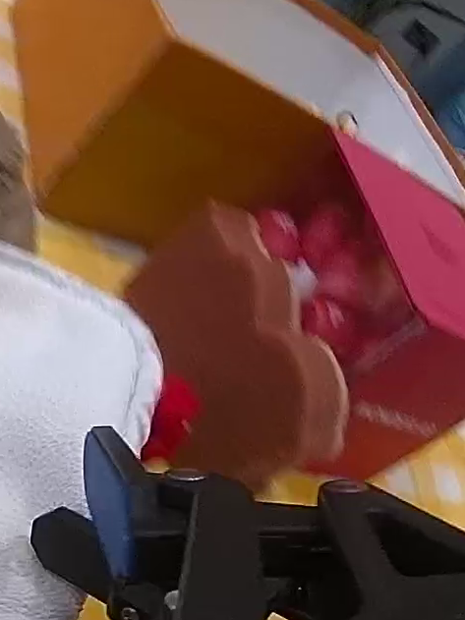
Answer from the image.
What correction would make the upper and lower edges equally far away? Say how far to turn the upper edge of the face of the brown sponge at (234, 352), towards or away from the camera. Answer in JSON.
{"turn": "towards", "degrees": 8}
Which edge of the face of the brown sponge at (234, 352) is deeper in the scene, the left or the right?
Left.
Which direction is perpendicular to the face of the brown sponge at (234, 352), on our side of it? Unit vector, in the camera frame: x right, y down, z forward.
(-0.62, -0.14, -0.77)
